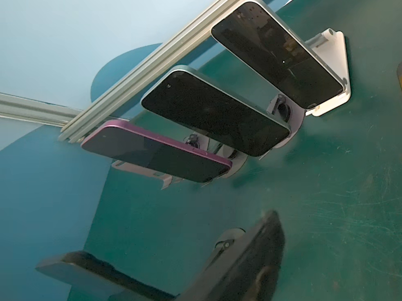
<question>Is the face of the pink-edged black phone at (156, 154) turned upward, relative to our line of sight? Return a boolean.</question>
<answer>False</answer>
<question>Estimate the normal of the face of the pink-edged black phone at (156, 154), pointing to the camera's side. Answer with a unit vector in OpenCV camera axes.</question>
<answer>x=-0.22, y=0.86, z=-0.46</answer>
